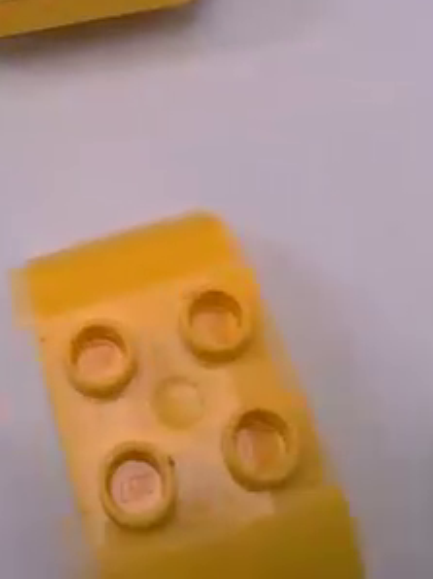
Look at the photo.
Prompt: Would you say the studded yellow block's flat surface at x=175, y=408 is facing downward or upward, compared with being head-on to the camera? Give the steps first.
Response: Normal (right, down, forward): x=0.08, y=-0.31, z=-0.95
Result: Upward

